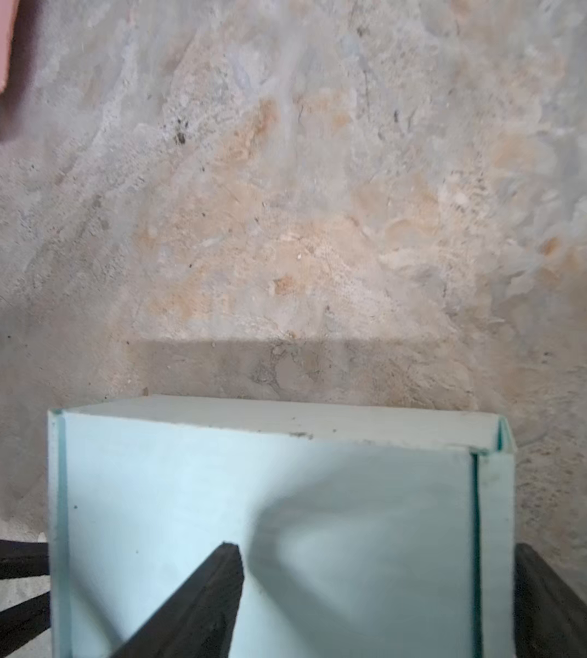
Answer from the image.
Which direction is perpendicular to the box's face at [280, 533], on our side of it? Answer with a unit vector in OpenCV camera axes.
x=-0.56, y=-0.06, z=-0.83
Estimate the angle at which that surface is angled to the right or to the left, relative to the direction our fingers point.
26° left
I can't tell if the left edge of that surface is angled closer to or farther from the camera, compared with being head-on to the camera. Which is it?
farther
